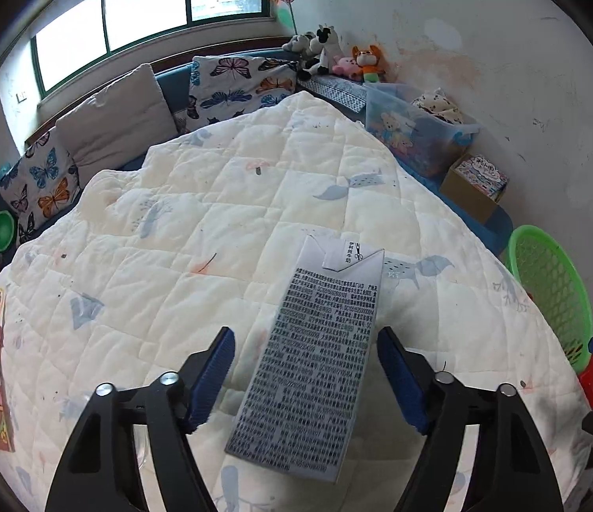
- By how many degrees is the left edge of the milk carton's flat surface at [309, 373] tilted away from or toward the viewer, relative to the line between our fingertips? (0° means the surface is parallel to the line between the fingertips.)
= away from the viewer by 1°
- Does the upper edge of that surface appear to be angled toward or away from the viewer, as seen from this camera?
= away from the viewer
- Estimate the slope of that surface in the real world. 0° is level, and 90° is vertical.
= 4°
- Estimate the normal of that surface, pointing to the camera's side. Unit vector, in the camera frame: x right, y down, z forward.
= [-0.02, -0.64, -0.77]
